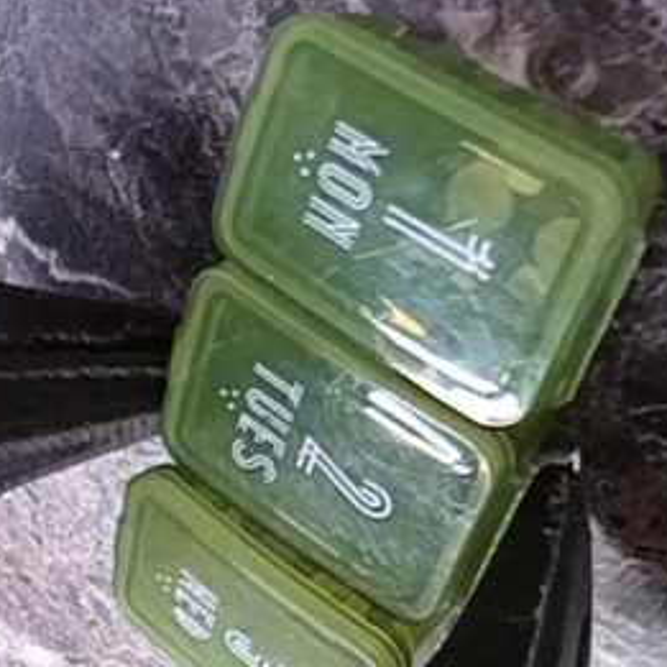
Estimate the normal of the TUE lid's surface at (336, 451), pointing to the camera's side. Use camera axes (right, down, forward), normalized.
x=-0.54, y=0.27, z=-0.80
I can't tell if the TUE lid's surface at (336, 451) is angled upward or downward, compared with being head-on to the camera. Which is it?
Downward.
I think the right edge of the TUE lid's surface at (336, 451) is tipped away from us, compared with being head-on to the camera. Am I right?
No.
